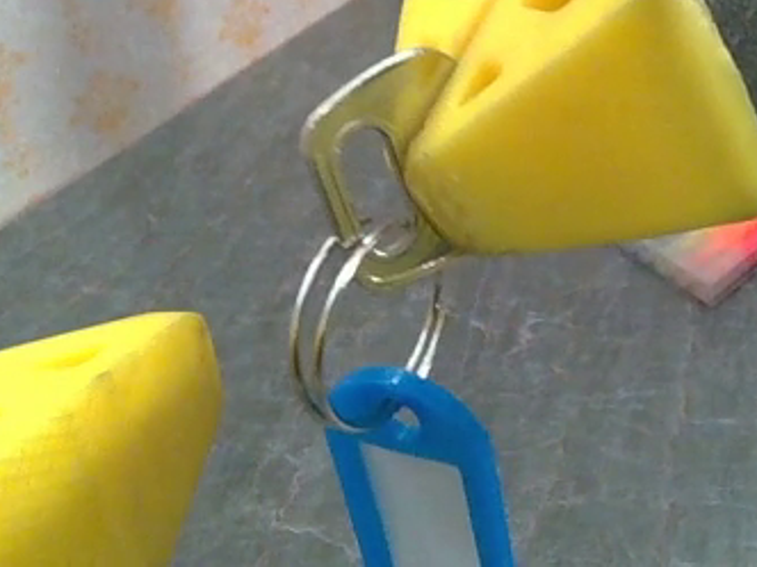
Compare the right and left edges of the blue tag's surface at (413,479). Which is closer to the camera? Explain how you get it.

Normal (right, down, forward): [-0.23, 0.57, -0.79]
Result: Right.

